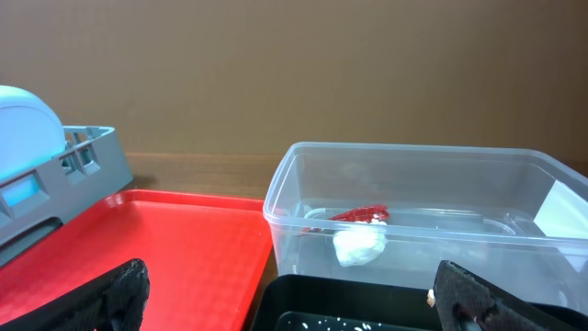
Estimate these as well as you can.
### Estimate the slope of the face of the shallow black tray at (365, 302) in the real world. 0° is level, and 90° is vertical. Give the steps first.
Normal (right, down, forward): x=-0.16, y=0.37, z=-0.92
Up: x=-0.04, y=-0.90, z=-0.43
Result: 86°

